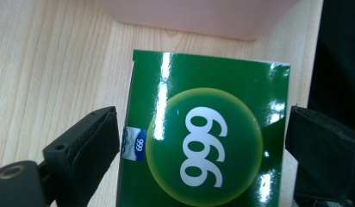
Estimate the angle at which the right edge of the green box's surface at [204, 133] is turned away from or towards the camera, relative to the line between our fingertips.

towards by 2°

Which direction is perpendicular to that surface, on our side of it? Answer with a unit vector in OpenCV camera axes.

(-0.06, -0.06, -1.00)

